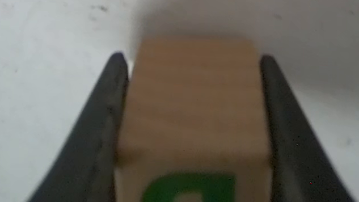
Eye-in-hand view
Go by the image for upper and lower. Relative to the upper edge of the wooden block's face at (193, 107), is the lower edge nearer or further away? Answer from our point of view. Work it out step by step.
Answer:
Normal (right, down, forward): (-0.01, -0.76, -0.65)
Result: nearer
